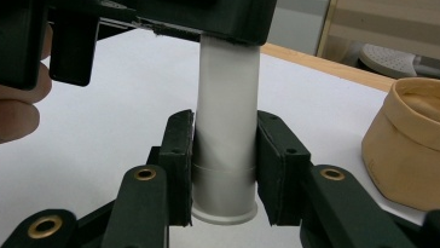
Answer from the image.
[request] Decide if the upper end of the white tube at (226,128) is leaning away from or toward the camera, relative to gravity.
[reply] away from the camera
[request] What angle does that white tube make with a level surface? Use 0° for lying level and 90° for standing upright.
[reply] 54°
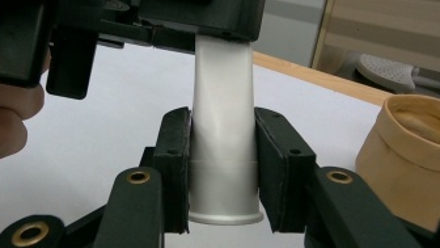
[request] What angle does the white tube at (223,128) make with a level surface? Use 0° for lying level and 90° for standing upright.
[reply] 47°
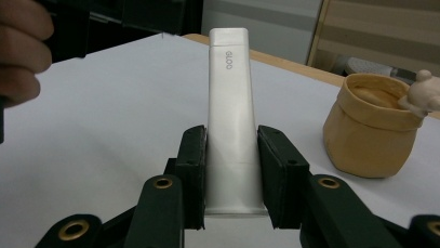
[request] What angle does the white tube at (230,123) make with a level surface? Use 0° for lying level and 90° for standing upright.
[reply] 29°
